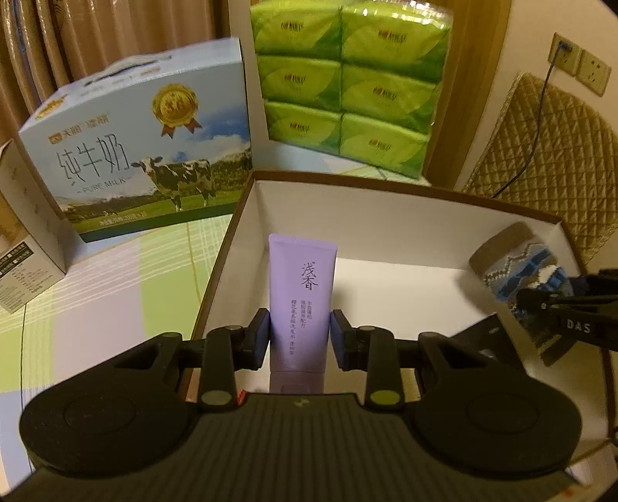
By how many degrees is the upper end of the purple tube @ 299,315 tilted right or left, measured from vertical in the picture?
3° right
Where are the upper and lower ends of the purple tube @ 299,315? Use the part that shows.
304,236 and 294,394
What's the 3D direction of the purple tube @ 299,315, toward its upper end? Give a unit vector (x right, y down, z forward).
(0.06, -0.99, 0.14)
